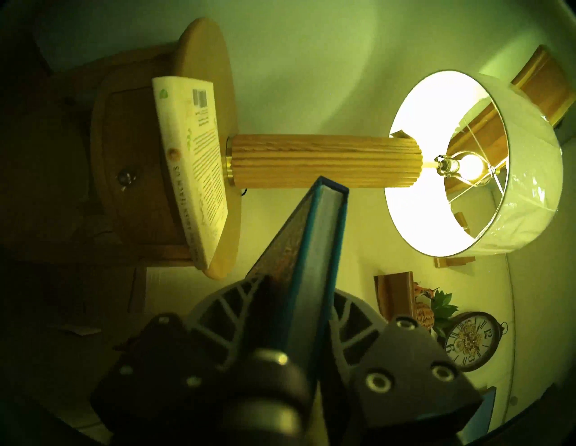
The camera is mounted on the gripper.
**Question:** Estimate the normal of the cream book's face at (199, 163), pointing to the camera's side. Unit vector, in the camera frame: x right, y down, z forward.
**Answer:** (1.00, -0.01, 0.05)

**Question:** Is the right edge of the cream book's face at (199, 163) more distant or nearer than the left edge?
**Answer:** more distant

